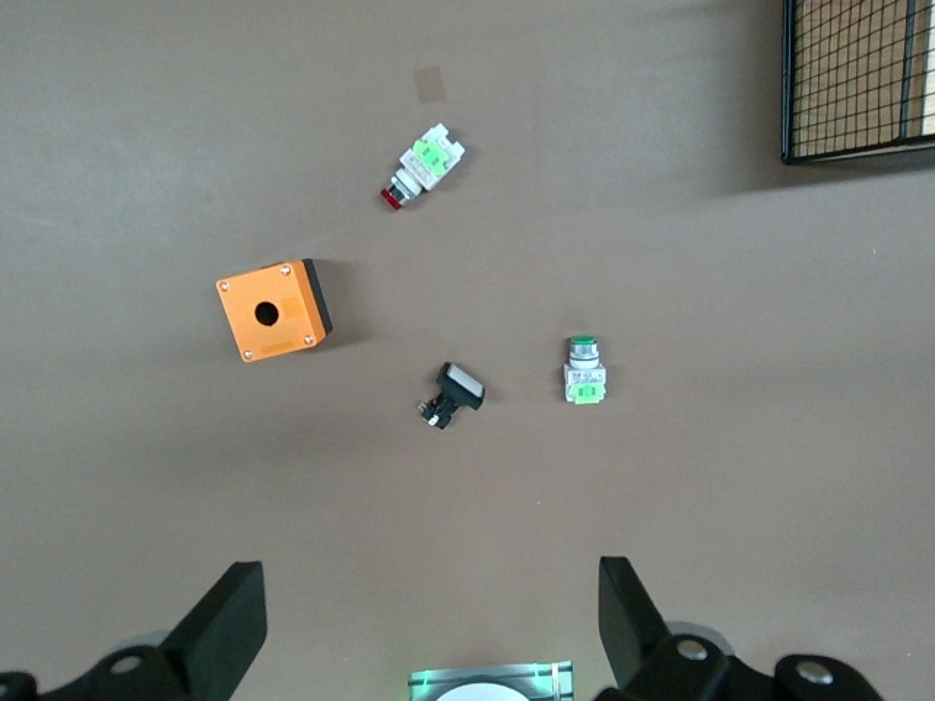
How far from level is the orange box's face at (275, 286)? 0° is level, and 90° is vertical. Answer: 1 deg
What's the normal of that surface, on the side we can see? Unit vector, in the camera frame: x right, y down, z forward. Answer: [-0.02, 0.22, -0.98]
